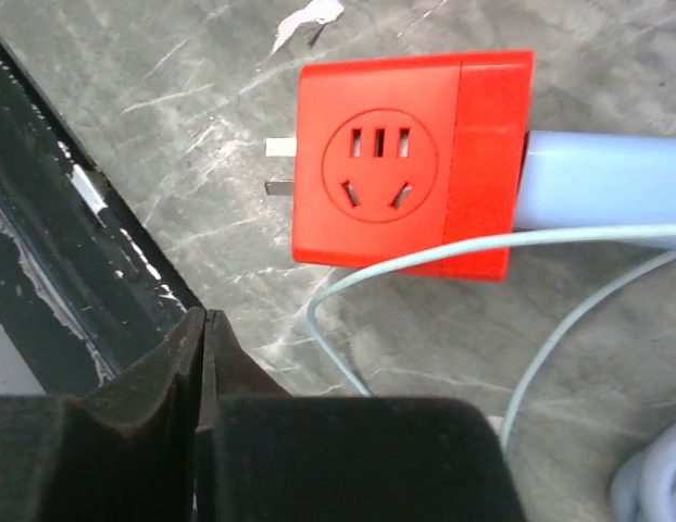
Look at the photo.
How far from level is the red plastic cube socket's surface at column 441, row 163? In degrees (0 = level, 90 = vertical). 4 degrees
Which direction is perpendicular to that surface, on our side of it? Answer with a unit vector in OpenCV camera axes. (-0.16, 0.18, -0.97)
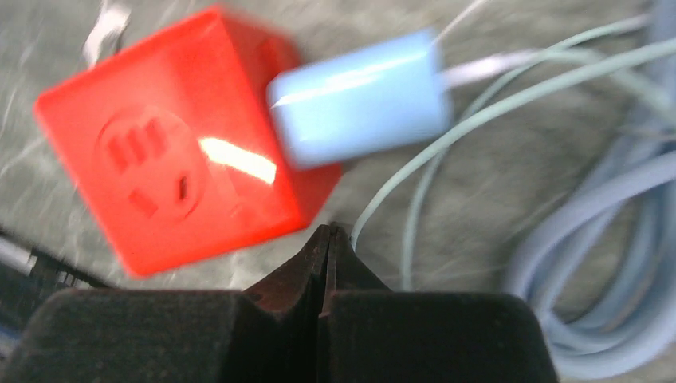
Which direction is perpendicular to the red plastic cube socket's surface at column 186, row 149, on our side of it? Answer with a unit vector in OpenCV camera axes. (-0.16, 0.30, -0.94)
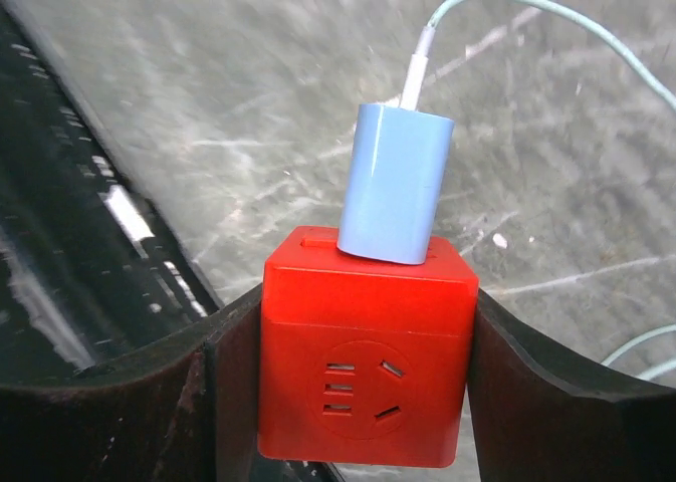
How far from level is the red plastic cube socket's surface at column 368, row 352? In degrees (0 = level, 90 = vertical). 7 degrees
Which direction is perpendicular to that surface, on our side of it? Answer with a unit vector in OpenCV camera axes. (-0.08, 0.19, -0.98)
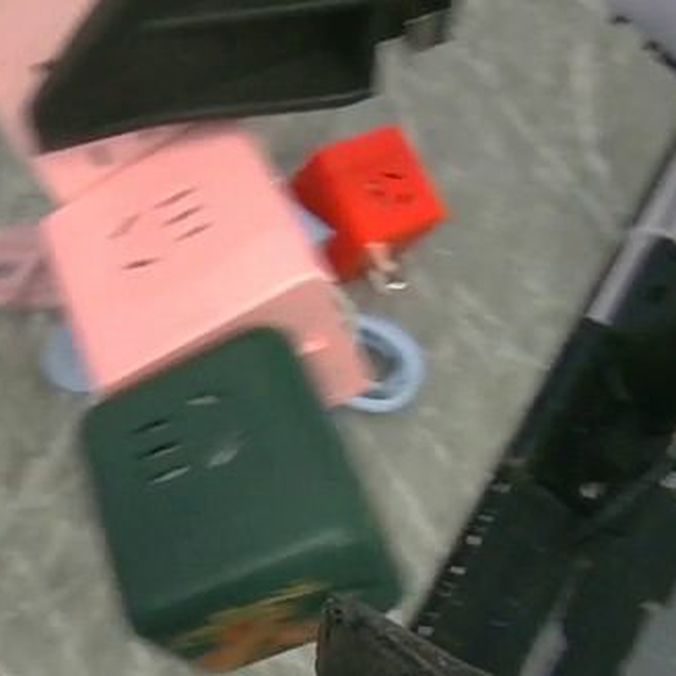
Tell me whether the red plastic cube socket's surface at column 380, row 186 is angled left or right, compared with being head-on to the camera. Right
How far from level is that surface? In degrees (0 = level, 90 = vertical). 2 degrees
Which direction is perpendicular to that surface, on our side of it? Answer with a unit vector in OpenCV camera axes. (0.42, -0.36, -0.83)
